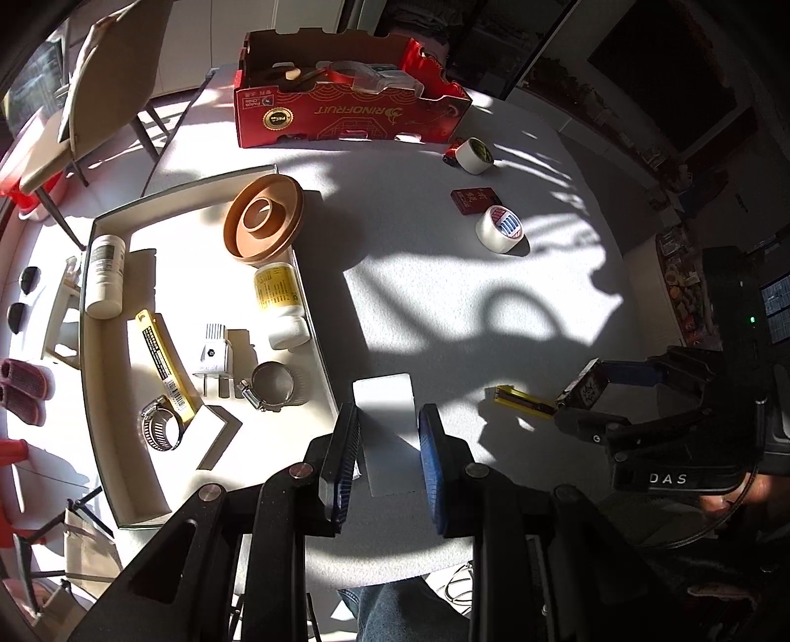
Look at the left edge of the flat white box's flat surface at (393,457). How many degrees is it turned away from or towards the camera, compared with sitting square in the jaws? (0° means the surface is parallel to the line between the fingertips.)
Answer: towards the camera by 1°
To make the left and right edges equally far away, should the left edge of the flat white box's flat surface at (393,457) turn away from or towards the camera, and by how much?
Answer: turn it away from the camera by 3°
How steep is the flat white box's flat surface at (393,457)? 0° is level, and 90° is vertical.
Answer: 21°
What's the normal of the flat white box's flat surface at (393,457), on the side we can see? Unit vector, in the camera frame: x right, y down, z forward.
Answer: [0.06, -0.08, -1.00]
